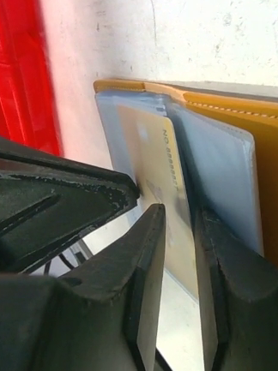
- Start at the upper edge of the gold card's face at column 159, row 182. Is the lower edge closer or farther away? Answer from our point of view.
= Farther away
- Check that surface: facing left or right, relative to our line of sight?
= Left
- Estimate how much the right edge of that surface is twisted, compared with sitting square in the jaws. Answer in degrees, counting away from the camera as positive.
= -59
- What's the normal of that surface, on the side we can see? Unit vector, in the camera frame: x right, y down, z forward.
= (-0.90, 0.30, -0.30)
